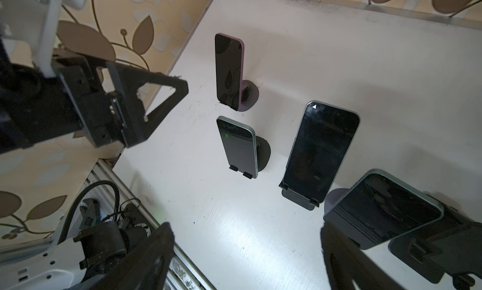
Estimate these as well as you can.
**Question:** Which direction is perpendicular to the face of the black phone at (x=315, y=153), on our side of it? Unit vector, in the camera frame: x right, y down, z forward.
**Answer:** (-0.53, 0.33, -0.78)

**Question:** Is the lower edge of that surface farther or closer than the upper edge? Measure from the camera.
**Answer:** Farther

